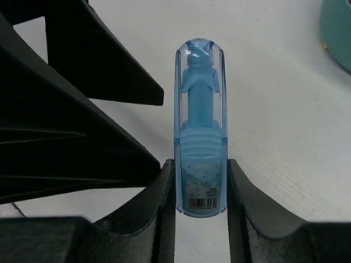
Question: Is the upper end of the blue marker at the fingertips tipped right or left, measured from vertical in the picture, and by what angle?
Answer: 1° left.

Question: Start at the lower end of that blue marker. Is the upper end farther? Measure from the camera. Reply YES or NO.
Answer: NO

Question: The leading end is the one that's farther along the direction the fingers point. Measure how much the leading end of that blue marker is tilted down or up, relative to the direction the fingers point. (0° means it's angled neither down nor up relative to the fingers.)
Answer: 55° up.

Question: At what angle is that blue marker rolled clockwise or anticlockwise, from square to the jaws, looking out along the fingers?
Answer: 0°.

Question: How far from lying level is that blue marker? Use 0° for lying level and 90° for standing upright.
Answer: 31°.

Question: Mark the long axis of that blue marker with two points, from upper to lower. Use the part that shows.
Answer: column 200, row 39 and column 202, row 217

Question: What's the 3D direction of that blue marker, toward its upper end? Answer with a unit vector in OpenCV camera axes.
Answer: (-0.03, -0.96, -0.28)

